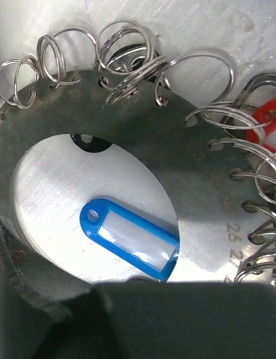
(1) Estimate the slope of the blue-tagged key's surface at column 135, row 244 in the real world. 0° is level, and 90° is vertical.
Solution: 8 degrees
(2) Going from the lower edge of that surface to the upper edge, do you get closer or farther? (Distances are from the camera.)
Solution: closer
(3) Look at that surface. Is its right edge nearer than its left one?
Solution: yes
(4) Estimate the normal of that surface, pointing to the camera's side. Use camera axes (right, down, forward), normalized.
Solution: [-0.30, 0.19, -0.94]
